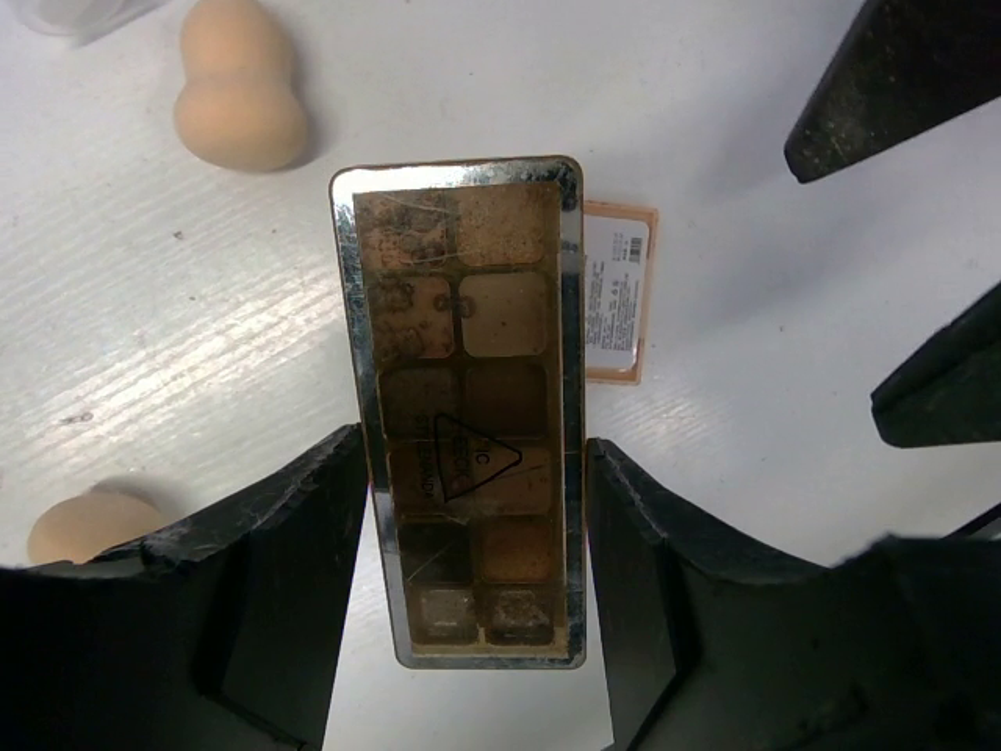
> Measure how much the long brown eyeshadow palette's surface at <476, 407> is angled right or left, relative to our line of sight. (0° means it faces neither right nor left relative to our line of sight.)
4° left
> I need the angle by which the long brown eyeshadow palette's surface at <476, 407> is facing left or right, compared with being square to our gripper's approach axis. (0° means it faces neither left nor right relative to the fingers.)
2° left
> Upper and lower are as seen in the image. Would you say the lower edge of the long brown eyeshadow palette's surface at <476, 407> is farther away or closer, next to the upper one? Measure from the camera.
Farther away
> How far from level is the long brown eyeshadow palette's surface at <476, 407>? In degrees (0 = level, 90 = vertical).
15°
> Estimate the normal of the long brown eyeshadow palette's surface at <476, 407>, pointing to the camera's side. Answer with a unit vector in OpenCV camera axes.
[-0.03, 0.29, -0.96]
